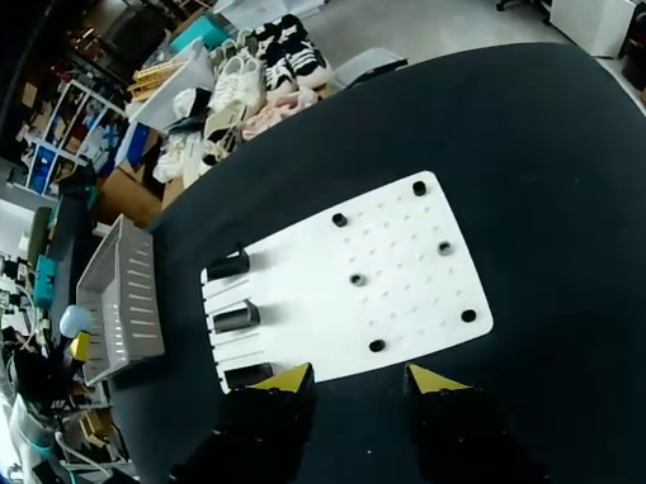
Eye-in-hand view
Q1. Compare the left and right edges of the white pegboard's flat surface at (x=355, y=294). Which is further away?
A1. Left

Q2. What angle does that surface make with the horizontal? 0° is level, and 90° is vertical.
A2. 0°

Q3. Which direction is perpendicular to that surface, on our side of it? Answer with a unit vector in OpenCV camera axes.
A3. (-0.41, -0.26, -0.87)

